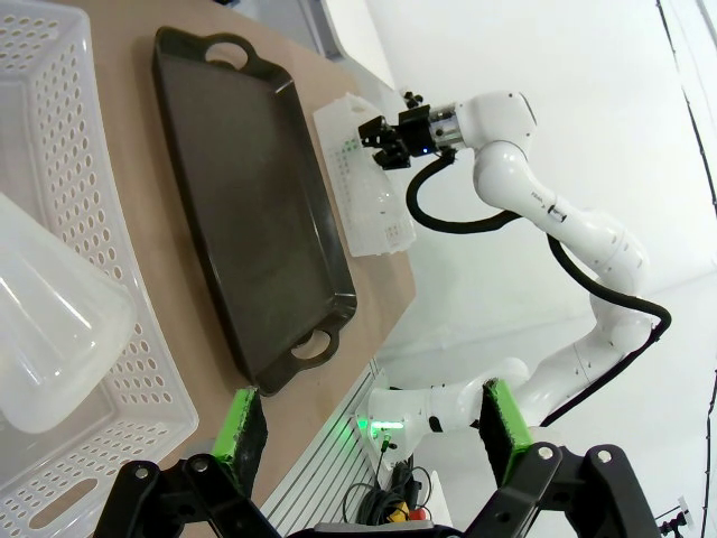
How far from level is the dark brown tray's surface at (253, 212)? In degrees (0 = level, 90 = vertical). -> 1°
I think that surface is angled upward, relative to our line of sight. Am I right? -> Yes
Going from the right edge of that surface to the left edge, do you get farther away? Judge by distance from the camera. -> No
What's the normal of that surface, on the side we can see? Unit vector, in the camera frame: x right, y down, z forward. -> (0.90, -0.20, -0.39)
